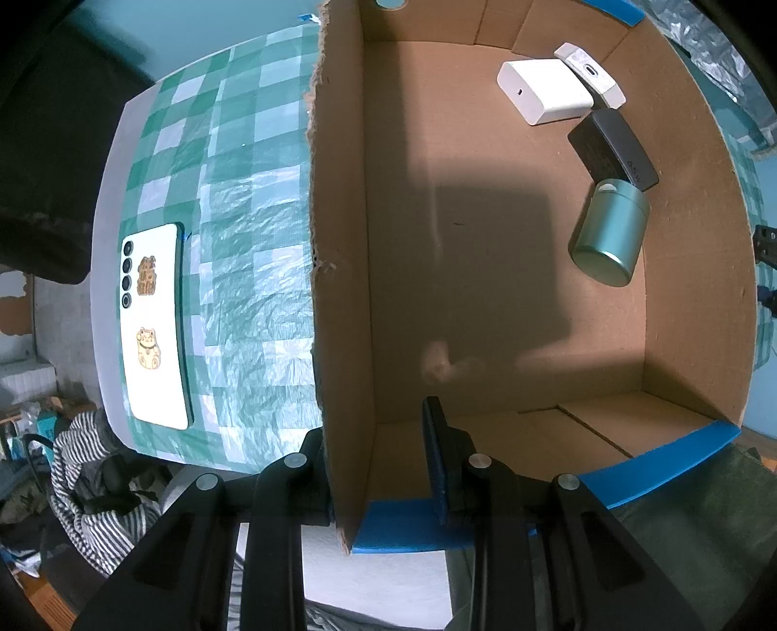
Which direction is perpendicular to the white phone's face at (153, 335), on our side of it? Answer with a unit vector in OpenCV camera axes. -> [0.01, 0.03, -1.00]
